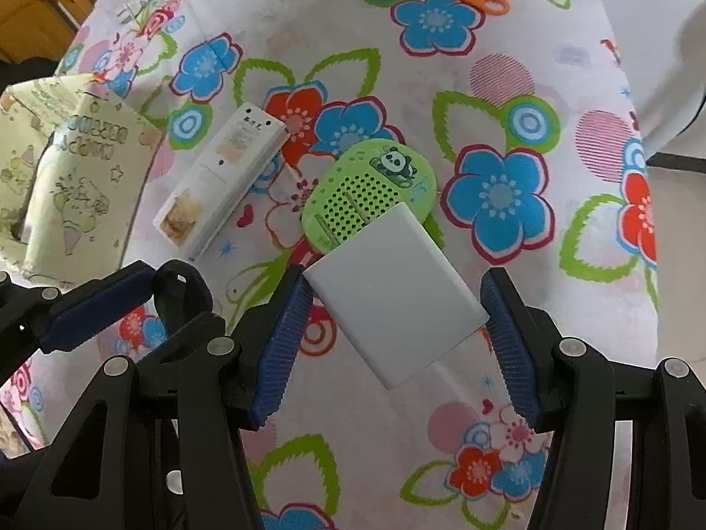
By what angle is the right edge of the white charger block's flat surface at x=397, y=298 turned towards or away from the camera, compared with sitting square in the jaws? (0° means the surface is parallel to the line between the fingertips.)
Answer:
Towards the camera by 5°.
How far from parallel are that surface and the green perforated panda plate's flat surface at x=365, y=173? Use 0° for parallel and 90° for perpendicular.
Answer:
7°.
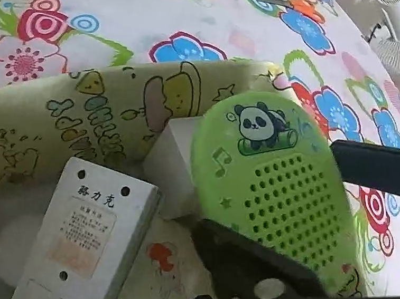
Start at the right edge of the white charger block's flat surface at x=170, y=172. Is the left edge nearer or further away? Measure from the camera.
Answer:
Further away.
